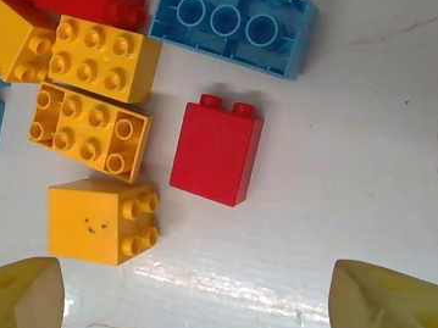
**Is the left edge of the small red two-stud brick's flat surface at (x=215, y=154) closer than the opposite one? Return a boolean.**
false

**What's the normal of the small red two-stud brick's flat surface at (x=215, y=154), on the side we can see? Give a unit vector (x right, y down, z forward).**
x=-0.36, y=0.10, z=-0.93

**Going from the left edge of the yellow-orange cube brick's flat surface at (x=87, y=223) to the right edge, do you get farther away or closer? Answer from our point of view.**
closer

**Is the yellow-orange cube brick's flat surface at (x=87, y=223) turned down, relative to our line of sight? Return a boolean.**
true

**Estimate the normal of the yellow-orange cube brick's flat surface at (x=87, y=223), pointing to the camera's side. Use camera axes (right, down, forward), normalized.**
x=-0.35, y=0.09, z=-0.93

